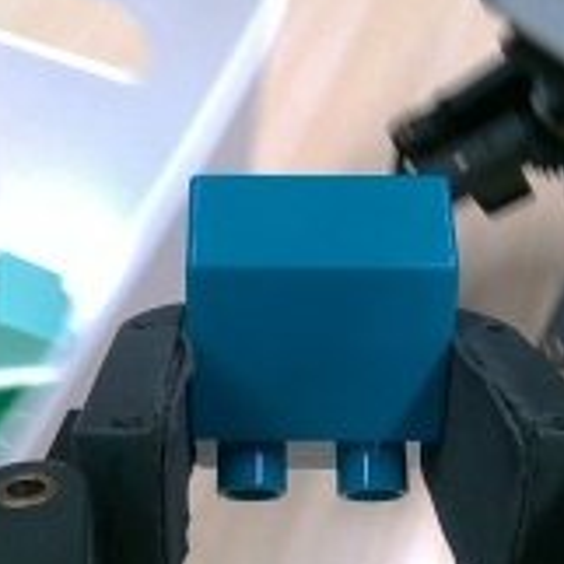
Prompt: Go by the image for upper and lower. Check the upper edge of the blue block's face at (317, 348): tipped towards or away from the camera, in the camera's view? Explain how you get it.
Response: Normal (right, down, forward): x=0.05, y=0.25, z=-0.97
Result: Towards

